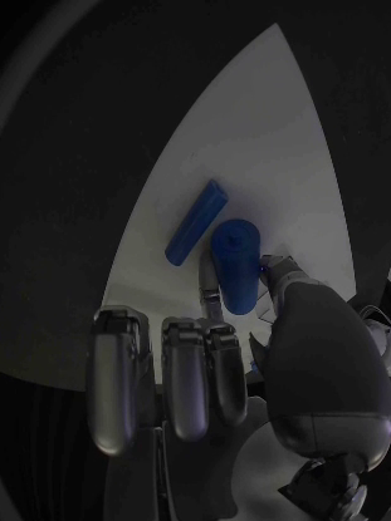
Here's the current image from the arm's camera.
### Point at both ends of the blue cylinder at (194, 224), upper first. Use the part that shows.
(221, 188) and (170, 261)

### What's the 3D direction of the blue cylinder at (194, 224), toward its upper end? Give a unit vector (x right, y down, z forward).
(0.58, -0.64, -0.50)

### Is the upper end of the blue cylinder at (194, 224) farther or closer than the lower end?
Closer

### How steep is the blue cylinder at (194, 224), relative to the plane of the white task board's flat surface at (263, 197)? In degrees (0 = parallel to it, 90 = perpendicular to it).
0 degrees

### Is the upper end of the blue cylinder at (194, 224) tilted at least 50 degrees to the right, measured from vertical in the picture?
No

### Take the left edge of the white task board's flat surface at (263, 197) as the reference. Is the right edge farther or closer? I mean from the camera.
Farther

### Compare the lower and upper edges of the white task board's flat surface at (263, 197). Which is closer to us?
Upper

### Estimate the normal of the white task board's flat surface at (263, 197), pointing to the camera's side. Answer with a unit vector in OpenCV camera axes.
(0.13, 0.69, -0.72)

